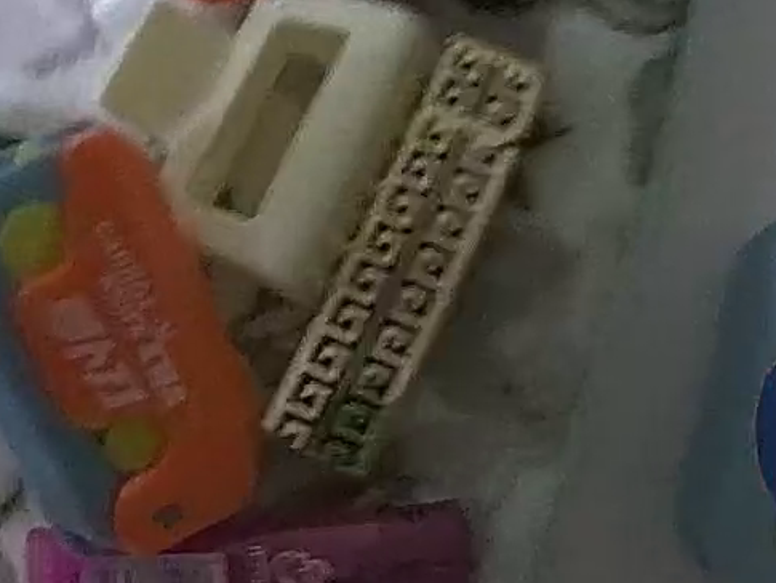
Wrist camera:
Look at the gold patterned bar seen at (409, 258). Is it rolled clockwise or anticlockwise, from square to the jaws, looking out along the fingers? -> clockwise
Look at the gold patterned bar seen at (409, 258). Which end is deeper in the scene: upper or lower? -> upper
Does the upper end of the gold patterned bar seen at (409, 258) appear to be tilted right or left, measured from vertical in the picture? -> right
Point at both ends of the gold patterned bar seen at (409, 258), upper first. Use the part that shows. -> (504, 50) and (308, 462)
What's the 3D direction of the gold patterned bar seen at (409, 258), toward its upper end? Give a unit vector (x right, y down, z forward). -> [0.43, -0.90, 0.13]
